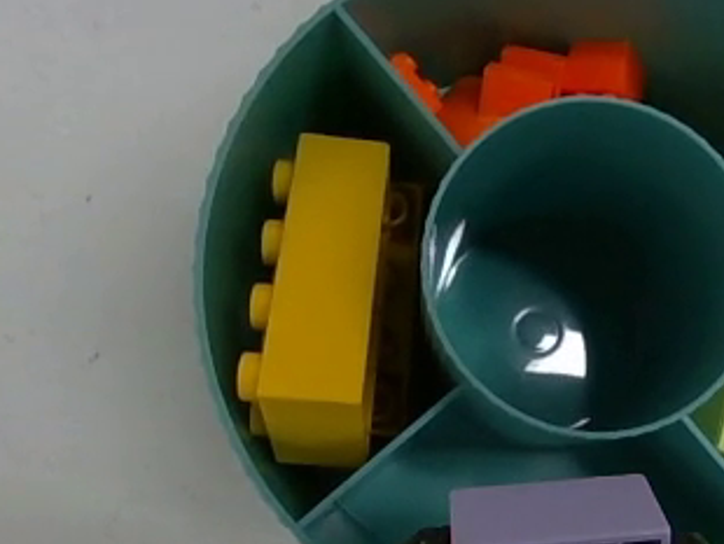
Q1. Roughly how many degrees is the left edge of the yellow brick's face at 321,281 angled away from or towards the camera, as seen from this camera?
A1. away from the camera by 4 deg

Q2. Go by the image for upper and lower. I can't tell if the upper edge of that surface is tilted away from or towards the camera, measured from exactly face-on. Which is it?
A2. away from the camera

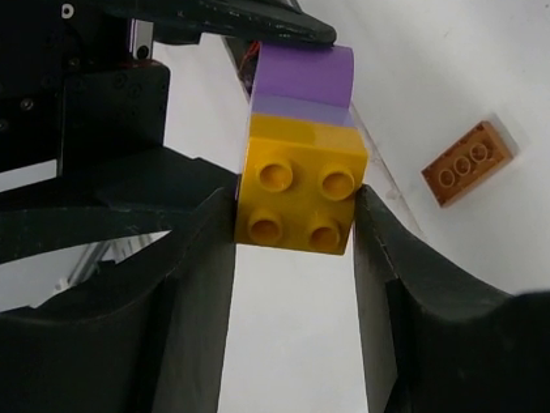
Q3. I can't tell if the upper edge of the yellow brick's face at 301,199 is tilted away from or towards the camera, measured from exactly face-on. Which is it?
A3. towards the camera

